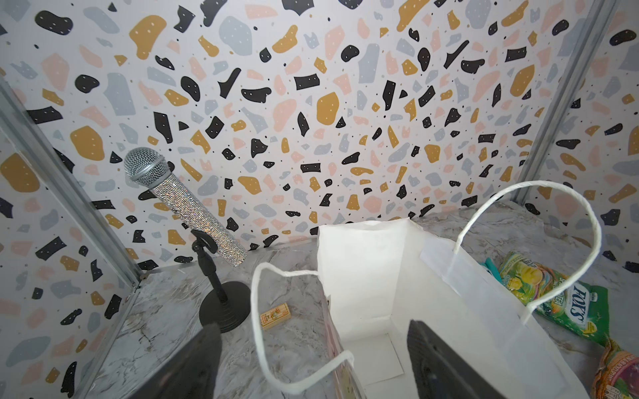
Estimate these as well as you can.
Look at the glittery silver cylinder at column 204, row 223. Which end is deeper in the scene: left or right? right
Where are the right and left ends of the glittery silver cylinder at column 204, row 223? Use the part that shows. column 244, row 259 and column 160, row 181
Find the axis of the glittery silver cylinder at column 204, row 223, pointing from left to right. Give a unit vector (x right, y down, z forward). (0.48, 0.71, 0.51)
